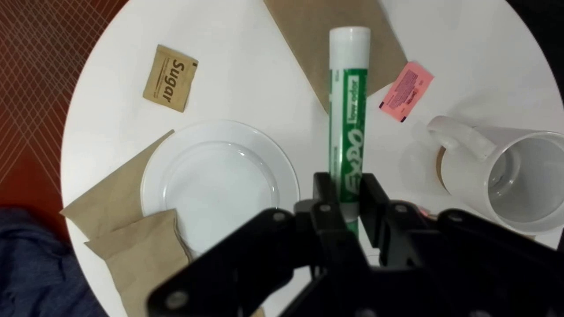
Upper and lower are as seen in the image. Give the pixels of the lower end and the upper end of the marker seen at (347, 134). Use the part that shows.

(347, 236) and (347, 26)

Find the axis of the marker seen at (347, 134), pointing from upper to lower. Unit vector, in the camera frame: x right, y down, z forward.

(0.04, 0.97, 0.22)

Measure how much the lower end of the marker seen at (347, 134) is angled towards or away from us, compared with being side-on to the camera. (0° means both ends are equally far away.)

Away by 10°.

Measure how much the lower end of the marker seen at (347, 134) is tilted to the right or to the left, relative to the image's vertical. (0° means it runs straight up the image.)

0°.

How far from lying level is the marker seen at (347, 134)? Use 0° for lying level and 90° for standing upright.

5°.

